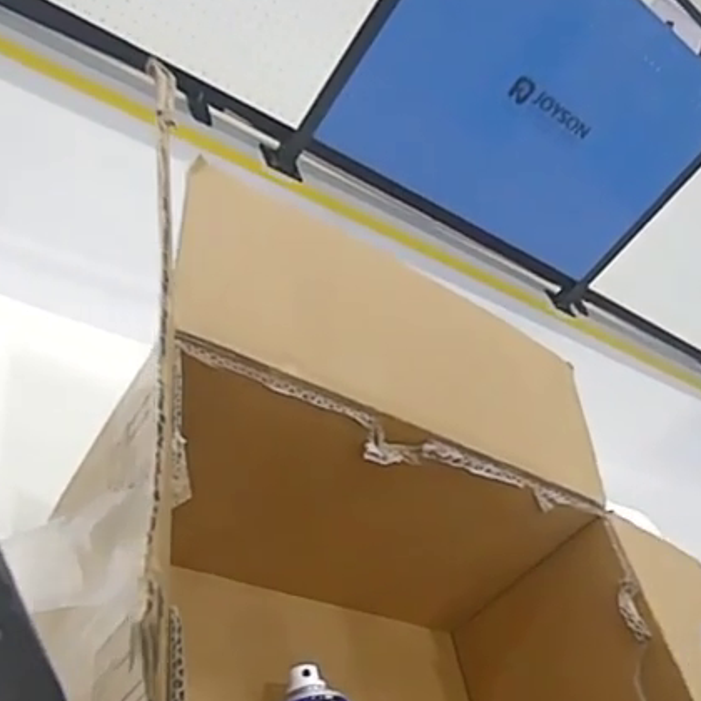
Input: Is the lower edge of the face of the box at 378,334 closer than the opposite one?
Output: yes
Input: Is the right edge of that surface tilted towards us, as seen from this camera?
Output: no
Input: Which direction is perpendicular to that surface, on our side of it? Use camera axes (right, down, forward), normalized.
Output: [0.59, -0.55, -0.59]
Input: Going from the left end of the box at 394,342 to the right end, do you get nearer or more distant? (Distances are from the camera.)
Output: more distant
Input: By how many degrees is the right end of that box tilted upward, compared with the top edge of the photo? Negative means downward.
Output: -26
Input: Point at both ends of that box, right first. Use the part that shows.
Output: 624,454 and 163,230
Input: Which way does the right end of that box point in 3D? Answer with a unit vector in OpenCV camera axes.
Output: [0.80, 0.37, 0.47]
